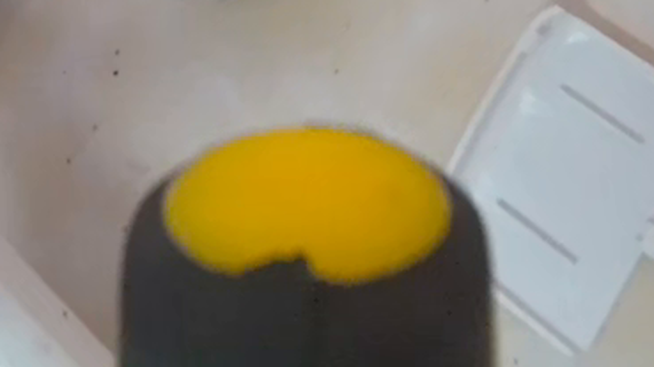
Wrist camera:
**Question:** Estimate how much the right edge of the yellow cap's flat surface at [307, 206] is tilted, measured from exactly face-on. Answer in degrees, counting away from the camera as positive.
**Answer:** -3

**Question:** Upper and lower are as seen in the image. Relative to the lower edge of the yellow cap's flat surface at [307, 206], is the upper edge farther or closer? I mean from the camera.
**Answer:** Farther.

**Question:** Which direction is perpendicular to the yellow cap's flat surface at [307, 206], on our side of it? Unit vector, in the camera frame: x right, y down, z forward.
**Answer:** (-0.02, -0.78, -0.62)

